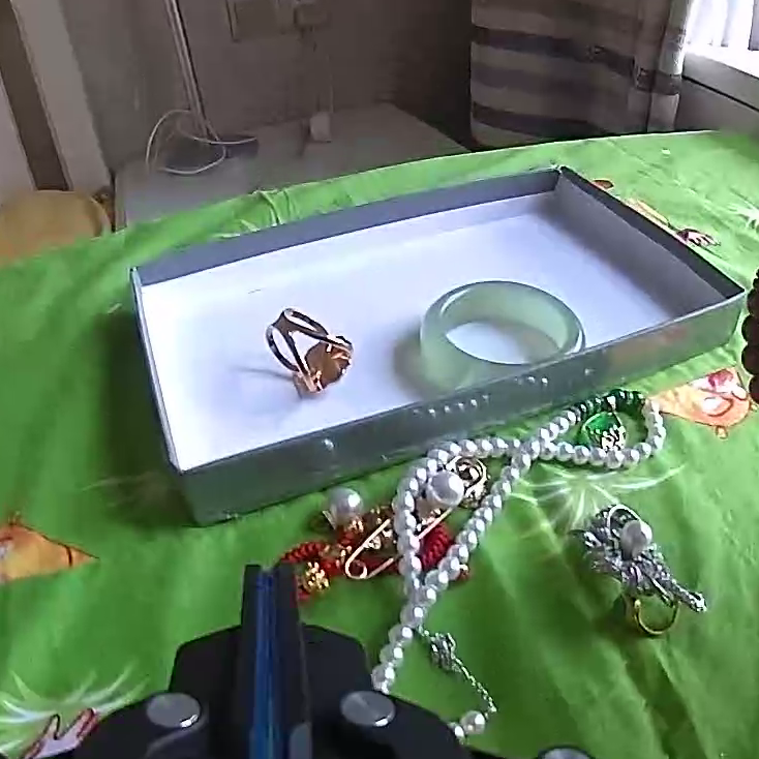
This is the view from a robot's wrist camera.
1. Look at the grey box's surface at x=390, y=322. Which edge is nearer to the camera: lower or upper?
lower
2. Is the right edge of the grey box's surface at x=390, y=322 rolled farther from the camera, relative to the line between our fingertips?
nope
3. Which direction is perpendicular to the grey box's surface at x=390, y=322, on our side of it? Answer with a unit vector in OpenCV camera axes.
(-0.03, -0.75, -0.66)
